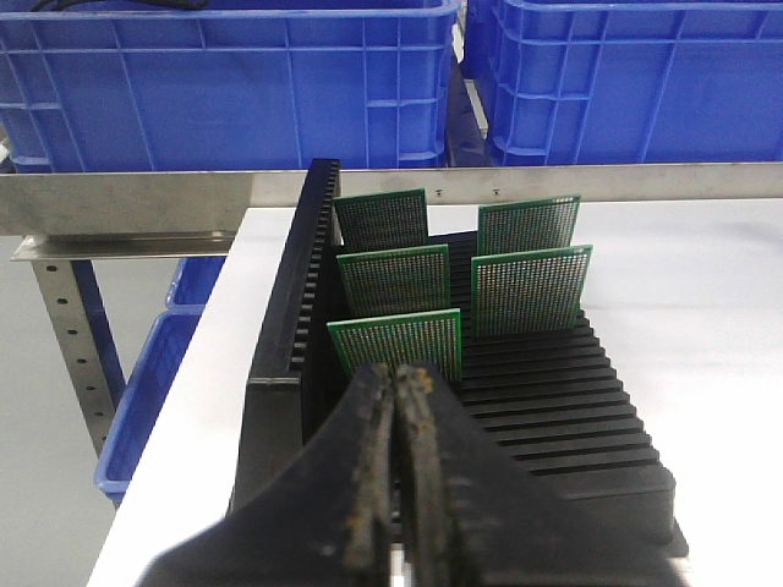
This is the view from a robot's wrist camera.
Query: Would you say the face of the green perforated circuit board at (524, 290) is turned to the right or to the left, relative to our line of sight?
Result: right
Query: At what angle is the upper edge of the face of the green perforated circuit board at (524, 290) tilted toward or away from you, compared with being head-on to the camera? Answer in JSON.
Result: {"direction": "toward", "degrees": 54}
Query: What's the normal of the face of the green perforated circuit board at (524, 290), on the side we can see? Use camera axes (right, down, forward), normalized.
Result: x=0.10, y=0.79, z=-0.61
